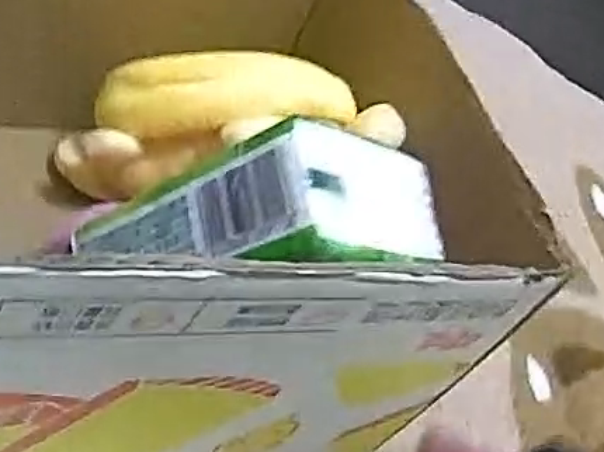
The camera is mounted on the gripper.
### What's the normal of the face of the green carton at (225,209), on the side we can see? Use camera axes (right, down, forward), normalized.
x=-0.63, y=-0.11, z=-0.77

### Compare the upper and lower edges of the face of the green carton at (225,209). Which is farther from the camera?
the upper edge

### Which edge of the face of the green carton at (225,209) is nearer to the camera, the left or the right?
the right edge

